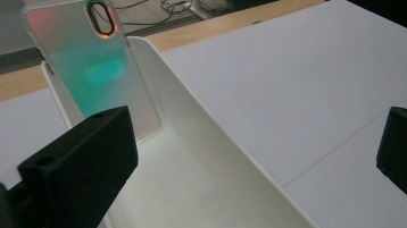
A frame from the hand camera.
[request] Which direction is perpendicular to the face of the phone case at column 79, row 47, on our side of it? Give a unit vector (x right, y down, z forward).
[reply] (0.63, 0.30, -0.71)
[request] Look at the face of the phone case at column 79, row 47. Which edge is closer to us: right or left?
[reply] left
